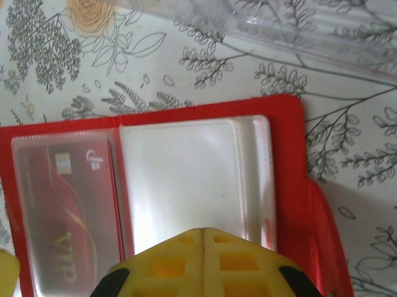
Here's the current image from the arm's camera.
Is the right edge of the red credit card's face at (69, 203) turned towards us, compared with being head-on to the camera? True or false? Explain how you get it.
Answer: Normal (right, down, forward): [-0.22, 0.01, -0.98]
Result: true
